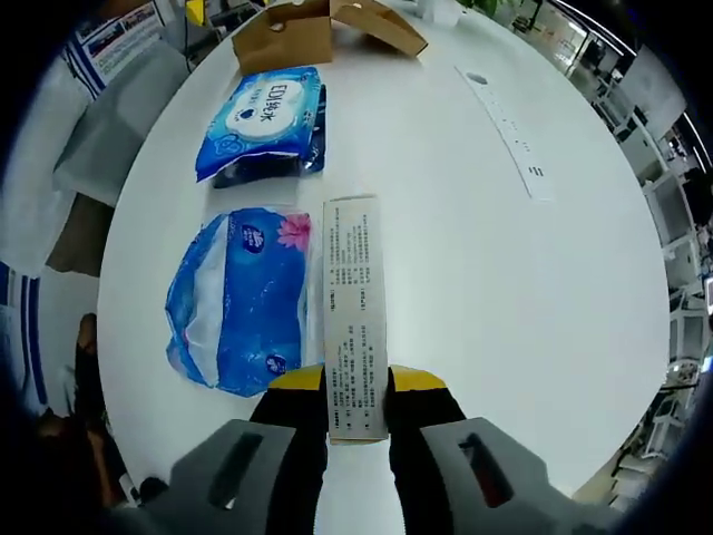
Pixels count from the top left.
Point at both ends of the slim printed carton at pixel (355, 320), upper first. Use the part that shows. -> (354, 195) and (356, 443)
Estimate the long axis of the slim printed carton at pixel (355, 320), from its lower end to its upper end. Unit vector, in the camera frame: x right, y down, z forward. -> [-0.01, -0.96, 0.27]
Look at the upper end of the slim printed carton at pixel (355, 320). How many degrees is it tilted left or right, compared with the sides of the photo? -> 1 degree left
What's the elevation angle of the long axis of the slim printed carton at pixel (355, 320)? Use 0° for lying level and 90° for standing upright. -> 0 degrees
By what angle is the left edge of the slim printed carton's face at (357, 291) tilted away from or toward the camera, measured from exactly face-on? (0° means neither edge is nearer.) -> 4 degrees away from the camera
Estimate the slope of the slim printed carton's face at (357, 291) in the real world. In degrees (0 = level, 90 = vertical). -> 4 degrees
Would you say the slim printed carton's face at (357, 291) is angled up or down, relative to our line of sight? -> up
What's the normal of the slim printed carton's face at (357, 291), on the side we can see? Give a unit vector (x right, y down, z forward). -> [-0.08, -0.24, -0.97]
